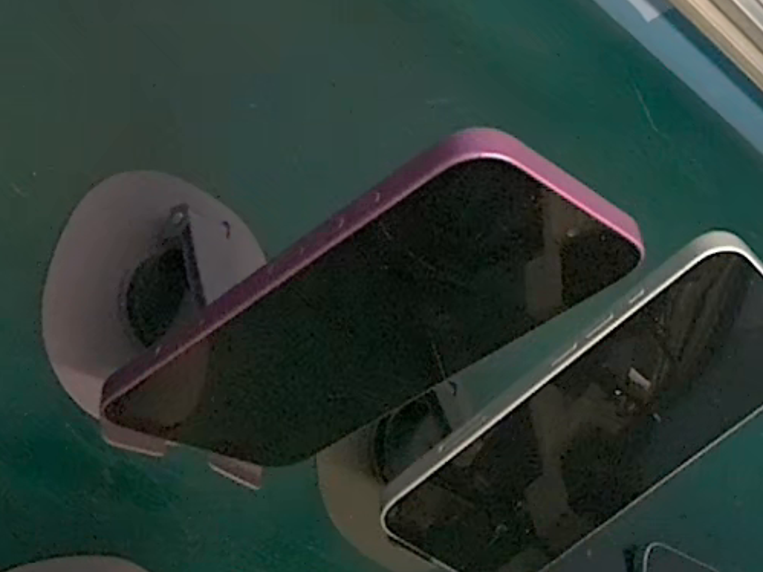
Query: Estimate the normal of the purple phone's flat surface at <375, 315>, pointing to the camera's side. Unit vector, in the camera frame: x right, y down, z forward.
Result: (0.04, 0.84, -0.55)
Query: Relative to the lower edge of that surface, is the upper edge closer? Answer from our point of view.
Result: Yes
